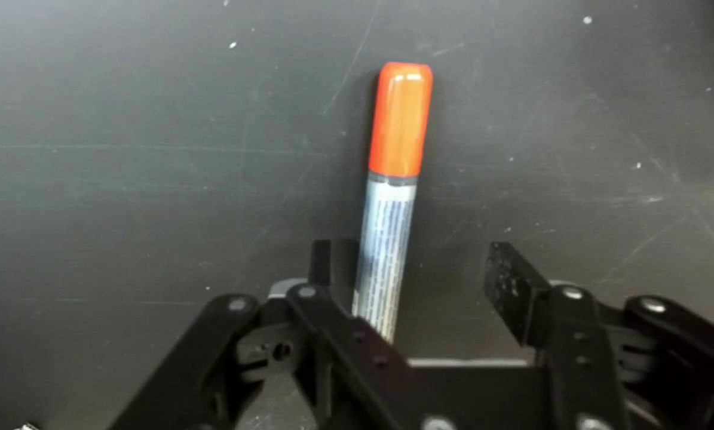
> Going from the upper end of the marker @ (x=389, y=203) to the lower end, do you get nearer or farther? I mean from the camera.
farther
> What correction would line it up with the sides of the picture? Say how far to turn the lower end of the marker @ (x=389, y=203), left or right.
turn it 8° right
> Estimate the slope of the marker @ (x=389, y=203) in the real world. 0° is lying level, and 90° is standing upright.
1°
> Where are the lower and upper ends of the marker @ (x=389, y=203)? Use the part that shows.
(x=369, y=339) and (x=408, y=63)
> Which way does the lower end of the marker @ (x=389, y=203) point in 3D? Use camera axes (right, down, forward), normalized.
[-0.10, 0.92, 0.37]
